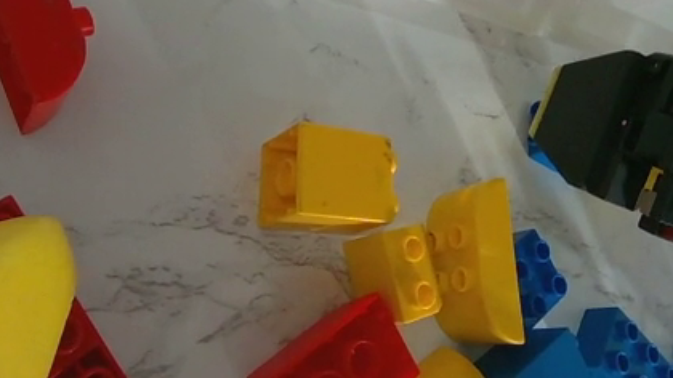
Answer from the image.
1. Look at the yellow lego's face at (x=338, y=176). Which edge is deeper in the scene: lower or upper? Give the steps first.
Normal (right, down, forward): [0.49, -0.17, -0.86]
Result: Upper.
